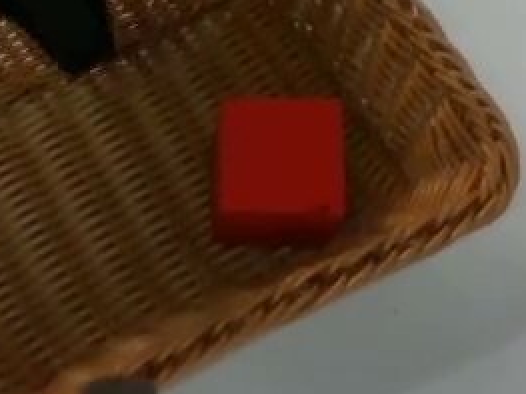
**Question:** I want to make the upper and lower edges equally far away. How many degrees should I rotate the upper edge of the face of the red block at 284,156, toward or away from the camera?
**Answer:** turn it toward the camera by 26 deg

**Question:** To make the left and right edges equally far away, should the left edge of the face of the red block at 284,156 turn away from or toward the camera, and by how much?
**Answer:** turn it away from the camera by 9 deg

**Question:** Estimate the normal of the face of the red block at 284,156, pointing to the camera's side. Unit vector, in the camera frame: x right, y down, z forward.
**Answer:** (0.12, -0.40, -0.91)

